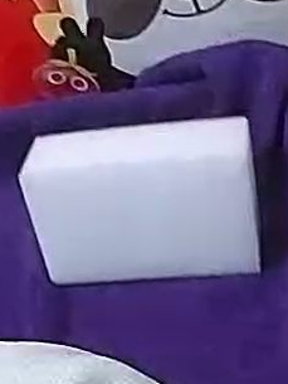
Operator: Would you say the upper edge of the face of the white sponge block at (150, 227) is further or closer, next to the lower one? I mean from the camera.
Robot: closer
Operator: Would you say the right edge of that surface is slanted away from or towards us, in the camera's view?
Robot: towards
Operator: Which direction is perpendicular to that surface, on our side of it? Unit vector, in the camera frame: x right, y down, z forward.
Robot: [-0.13, 0.52, -0.84]
